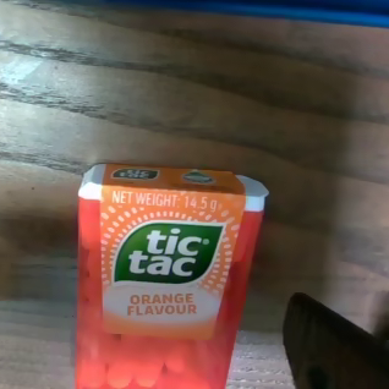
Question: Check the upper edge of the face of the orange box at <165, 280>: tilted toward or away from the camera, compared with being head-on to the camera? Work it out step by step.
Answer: Normal (right, down, forward): [0.14, 0.39, -0.91]
Result: toward the camera

